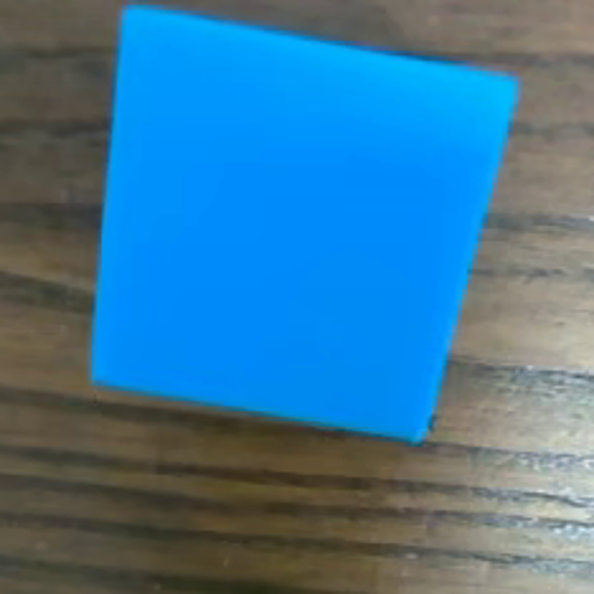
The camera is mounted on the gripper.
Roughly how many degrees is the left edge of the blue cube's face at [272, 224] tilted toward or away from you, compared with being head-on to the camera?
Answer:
5 degrees away
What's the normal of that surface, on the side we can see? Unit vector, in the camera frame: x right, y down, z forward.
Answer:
x=-0.05, y=0.17, z=-0.98
